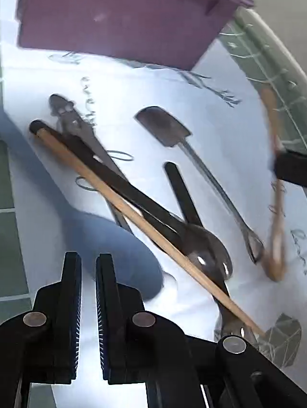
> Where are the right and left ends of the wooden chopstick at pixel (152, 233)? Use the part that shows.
(263, 335) and (38, 129)
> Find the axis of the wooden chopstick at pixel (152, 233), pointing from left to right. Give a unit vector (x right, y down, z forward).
x=0.73, y=0.67, z=0.13
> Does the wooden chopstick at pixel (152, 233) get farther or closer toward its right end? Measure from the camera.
Farther
